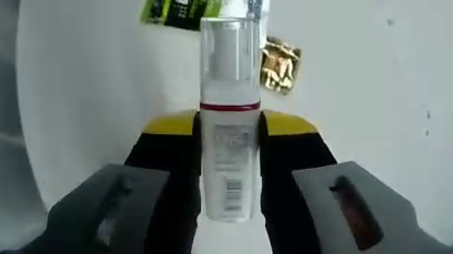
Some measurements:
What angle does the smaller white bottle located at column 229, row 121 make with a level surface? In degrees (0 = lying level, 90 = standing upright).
22°
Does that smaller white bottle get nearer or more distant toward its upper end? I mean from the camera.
nearer
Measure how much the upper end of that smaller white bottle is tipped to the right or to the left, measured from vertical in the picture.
to the left by 1°
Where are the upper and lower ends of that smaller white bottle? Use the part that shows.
column 229, row 17 and column 231, row 221
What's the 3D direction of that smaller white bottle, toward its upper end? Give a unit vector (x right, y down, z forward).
[-0.01, -0.91, -0.42]
